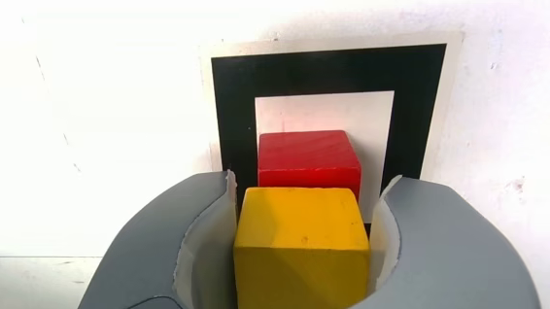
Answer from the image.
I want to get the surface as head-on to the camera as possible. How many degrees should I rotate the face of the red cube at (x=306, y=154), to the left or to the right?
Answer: 0 degrees
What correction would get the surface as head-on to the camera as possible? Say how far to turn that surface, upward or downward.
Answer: turn it 67 degrees down
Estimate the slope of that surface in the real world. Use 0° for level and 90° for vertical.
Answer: 88 degrees
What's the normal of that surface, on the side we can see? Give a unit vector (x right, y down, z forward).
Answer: [-0.03, -0.92, -0.38]
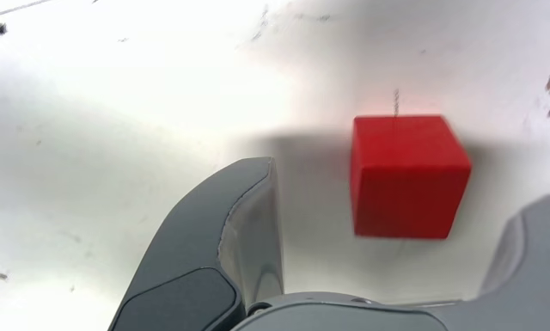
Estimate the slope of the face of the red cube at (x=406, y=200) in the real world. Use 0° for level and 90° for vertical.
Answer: 2 degrees
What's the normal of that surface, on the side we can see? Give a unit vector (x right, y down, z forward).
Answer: [-0.09, 0.56, -0.83]
